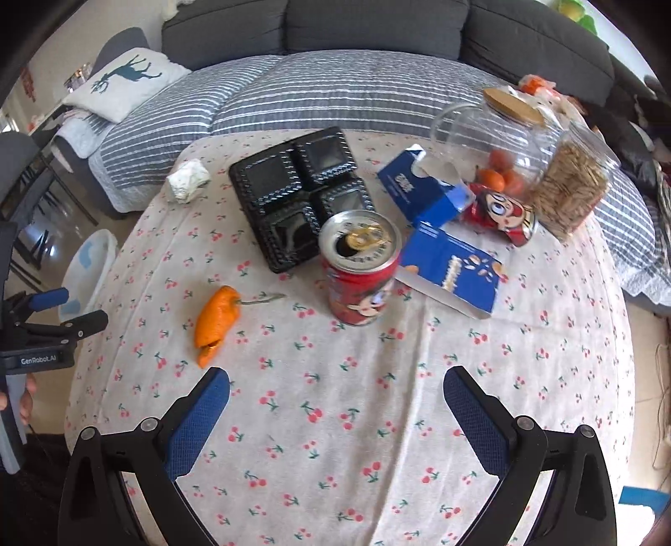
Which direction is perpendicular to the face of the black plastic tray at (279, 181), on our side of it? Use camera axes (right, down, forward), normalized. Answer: [0.27, 0.14, -0.95]
